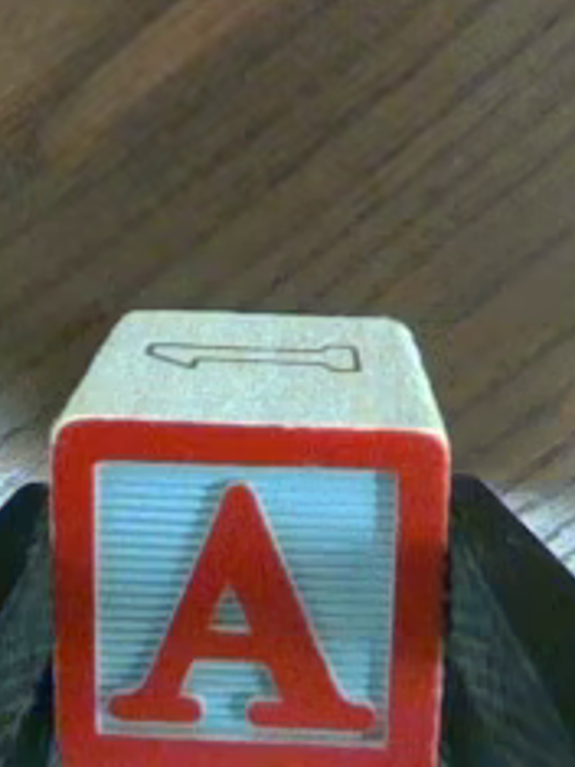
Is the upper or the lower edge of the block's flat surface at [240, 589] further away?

The lower edge

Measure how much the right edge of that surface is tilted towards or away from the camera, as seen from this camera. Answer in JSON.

{"direction": "towards", "degrees": 3}

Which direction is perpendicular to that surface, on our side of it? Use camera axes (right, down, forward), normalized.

x=0.00, y=0.29, z=-0.96

